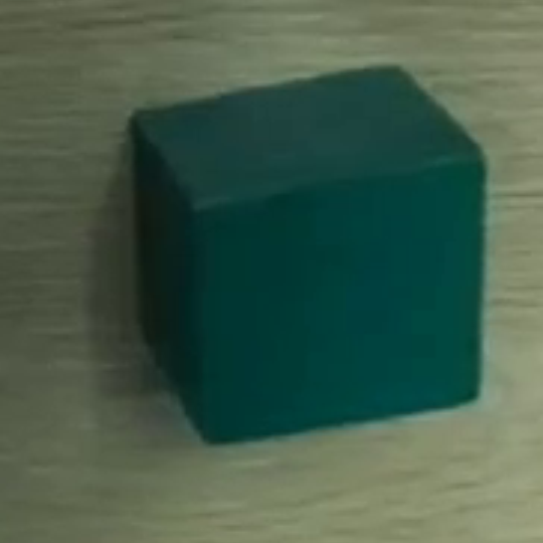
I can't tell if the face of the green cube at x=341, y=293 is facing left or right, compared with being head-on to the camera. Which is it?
Right.
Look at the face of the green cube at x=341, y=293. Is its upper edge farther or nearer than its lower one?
Nearer.
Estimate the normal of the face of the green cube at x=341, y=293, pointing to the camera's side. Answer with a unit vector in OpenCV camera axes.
(0.25, 0.34, -0.91)
